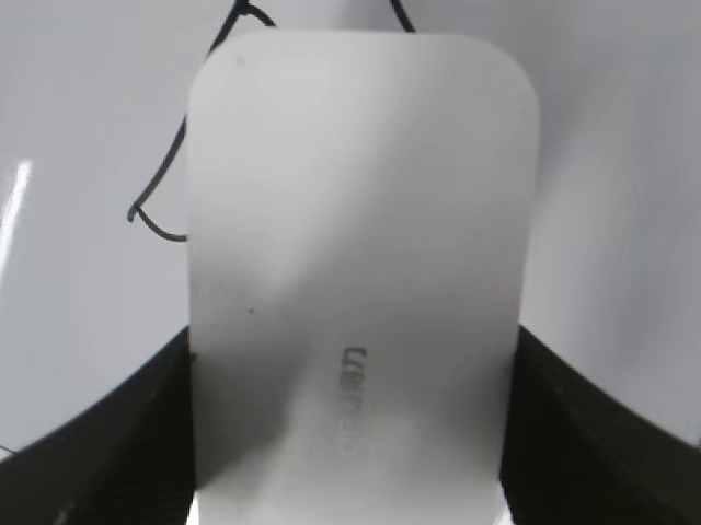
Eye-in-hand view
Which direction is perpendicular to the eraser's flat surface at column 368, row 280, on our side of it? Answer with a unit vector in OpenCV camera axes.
(0.00, 0.23, -0.97)
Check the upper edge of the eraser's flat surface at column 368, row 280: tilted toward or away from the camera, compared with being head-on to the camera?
Toward
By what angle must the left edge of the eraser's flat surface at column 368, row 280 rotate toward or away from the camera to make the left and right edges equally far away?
Turn it 2 degrees away from the camera
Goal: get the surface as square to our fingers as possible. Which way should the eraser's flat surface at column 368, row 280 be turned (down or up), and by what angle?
Turn it 13 degrees down
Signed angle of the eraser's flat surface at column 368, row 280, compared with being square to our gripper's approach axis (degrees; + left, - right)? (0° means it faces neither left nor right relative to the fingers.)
1
